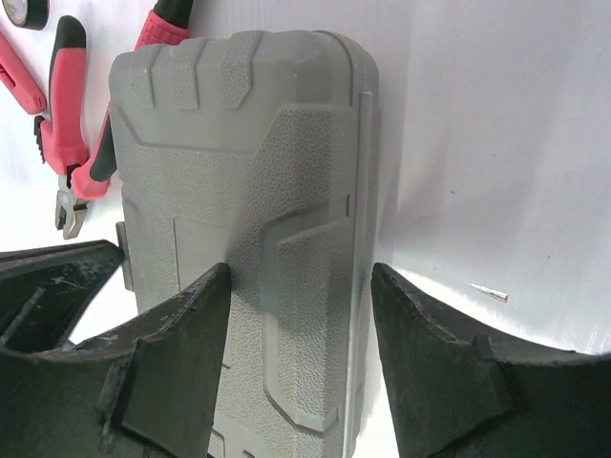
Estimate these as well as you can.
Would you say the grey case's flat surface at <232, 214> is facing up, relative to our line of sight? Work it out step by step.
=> Normal (right, down, forward): x=-0.58, y=0.25, z=-0.78
Result: no
